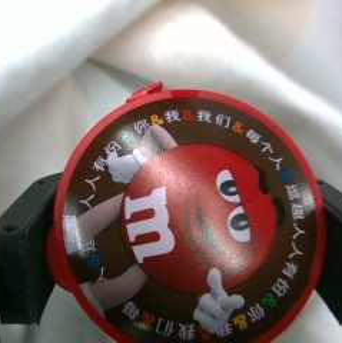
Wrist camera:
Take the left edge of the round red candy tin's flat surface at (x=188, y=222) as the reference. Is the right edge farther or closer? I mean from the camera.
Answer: Farther
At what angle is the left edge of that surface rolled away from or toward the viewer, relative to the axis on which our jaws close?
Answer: 2 degrees toward
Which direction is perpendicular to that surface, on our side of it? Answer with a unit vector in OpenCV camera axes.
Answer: [0.10, -0.18, -0.98]
